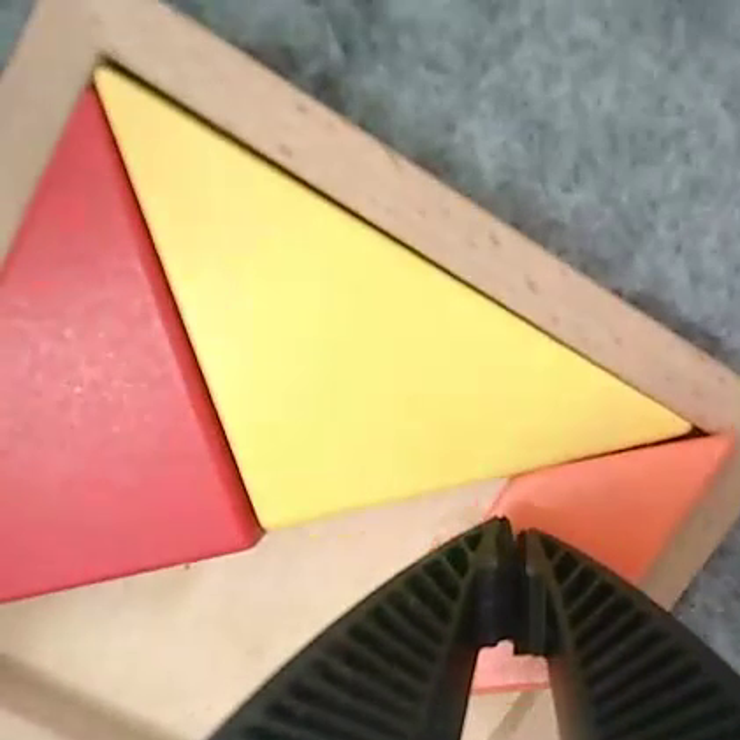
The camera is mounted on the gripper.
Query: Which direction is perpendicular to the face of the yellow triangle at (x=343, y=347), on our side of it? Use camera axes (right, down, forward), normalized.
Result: (-0.22, 0.21, -0.95)
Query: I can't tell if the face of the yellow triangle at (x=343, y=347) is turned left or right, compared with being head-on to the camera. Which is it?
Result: left
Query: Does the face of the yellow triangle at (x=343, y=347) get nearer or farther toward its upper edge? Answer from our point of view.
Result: nearer
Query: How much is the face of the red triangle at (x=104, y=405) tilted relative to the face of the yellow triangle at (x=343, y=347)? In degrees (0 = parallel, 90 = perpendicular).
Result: 0 degrees
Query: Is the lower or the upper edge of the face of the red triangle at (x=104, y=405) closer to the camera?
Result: upper
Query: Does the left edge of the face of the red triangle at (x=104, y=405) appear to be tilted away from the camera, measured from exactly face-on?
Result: yes
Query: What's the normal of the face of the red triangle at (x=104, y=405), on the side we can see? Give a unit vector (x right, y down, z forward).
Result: (-0.23, 0.20, -0.95)
